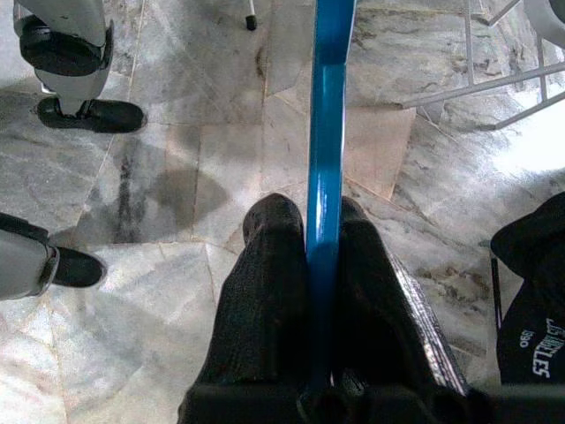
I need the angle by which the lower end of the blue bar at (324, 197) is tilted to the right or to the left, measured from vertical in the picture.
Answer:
To the left by 2 degrees
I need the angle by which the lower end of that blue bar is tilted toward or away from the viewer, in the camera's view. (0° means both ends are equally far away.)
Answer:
Toward the viewer by 4 degrees
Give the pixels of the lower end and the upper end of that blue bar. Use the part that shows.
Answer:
(318, 389) and (330, 0)
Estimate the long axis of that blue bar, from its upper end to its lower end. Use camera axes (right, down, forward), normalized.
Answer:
x=-0.03, y=1.00, z=-0.01
